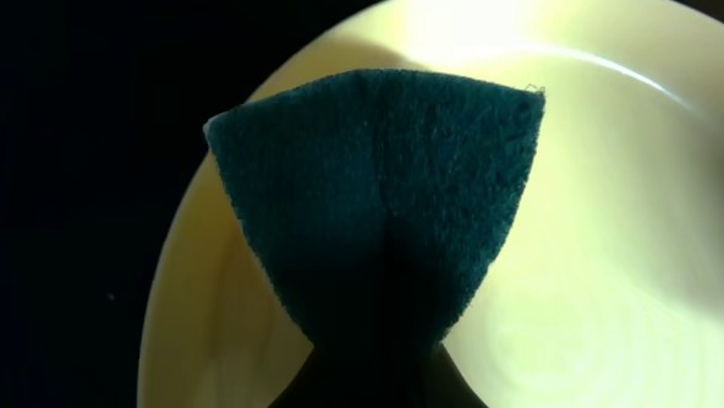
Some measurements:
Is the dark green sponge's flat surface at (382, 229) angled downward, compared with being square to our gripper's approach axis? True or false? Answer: false
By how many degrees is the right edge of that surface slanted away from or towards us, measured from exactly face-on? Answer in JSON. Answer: {"direction": "towards", "degrees": 7}
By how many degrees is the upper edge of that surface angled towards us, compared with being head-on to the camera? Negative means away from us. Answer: 8
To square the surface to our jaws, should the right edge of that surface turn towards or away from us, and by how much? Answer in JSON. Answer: {"turn": "away", "degrees": 8}
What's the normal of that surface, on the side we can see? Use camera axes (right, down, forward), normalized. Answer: [-0.18, 0.08, -0.98]
